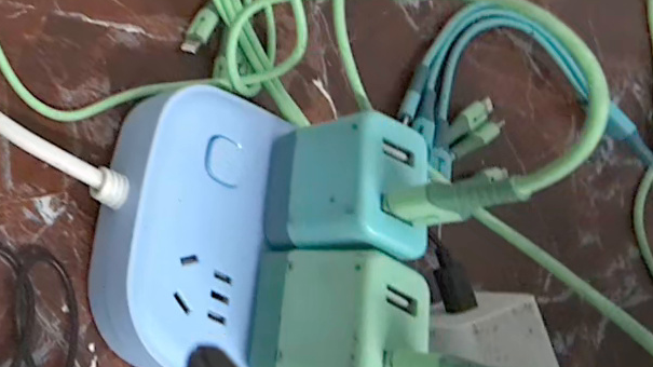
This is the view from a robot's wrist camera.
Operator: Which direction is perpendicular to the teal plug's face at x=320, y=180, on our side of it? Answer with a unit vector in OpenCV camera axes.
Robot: (-0.72, -0.32, -0.62)
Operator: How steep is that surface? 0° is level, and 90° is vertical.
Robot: 87 degrees
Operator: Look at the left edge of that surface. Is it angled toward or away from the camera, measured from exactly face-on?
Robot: Away from the camera
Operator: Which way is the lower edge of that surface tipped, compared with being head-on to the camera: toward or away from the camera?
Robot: Toward the camera
